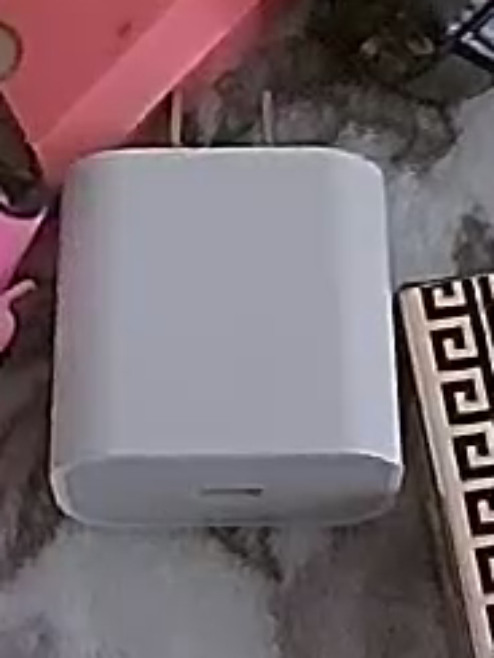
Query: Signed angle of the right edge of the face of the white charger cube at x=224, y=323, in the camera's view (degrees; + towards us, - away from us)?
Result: 1
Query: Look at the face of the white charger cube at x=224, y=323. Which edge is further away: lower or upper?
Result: upper
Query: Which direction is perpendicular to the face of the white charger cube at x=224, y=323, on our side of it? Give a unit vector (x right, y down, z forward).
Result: x=0.00, y=-0.39, z=-0.92
